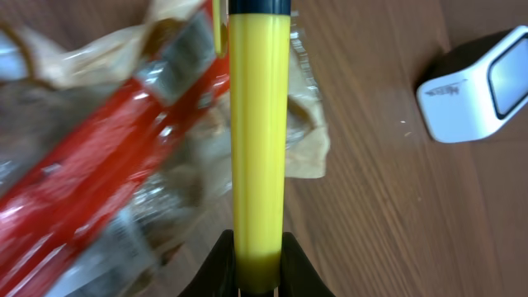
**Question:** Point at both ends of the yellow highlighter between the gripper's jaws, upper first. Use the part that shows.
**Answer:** <257, 0> and <259, 294>

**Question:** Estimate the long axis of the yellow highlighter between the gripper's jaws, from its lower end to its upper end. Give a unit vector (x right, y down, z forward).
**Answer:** x=0.00, y=-0.96, z=-0.27

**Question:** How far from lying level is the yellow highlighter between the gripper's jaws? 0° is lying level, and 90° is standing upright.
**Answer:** 15 degrees

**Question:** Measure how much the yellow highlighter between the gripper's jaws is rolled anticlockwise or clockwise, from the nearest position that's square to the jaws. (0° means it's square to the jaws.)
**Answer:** anticlockwise by 1 degree

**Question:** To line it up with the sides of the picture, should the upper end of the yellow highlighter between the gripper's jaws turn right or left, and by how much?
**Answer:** 0 degrees

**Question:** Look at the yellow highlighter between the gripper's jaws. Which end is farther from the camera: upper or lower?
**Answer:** lower

